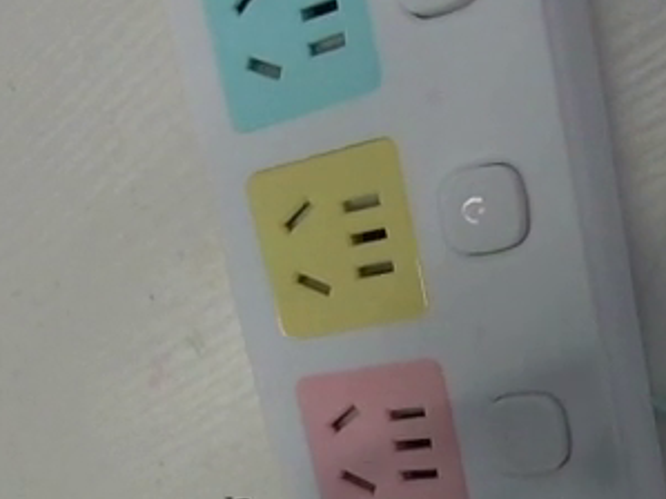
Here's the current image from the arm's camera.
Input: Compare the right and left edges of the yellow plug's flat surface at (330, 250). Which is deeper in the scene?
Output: left
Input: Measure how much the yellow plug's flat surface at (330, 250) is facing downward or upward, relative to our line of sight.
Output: 6° down
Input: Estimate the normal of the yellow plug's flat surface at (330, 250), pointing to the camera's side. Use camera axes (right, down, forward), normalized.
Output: [-0.44, 0.10, -0.89]
